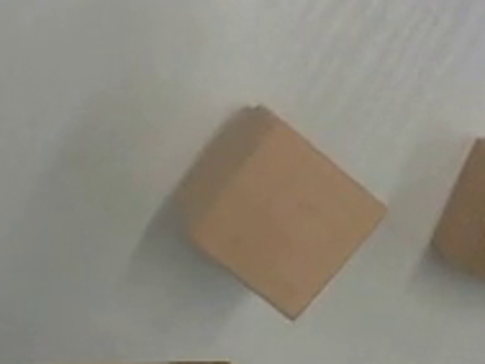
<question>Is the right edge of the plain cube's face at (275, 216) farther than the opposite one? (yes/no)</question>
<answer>Yes</answer>
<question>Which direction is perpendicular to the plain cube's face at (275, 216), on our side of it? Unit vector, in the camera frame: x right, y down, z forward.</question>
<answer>x=0.11, y=0.14, z=-0.98</answer>
